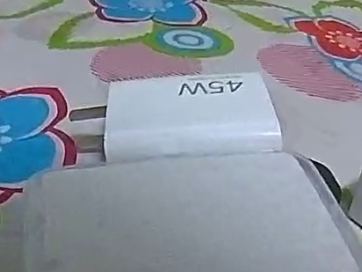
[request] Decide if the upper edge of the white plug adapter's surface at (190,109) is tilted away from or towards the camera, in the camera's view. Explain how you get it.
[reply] Normal (right, down, forward): x=-0.06, y=-0.81, z=-0.58
Result: away from the camera
